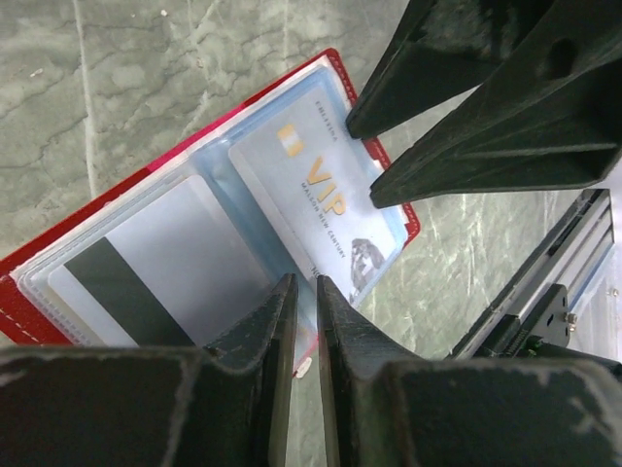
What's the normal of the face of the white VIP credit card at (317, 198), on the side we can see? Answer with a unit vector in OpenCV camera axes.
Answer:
[0.62, 0.05, -0.79]
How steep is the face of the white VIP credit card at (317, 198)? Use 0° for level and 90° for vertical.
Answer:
1 deg.
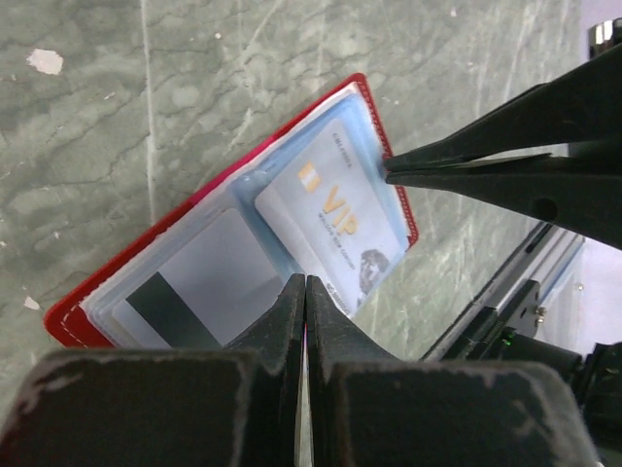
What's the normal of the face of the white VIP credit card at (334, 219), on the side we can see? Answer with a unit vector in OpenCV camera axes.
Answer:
[0.65, 0.19, -0.74]
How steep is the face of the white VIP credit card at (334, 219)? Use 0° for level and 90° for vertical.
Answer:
2 deg.
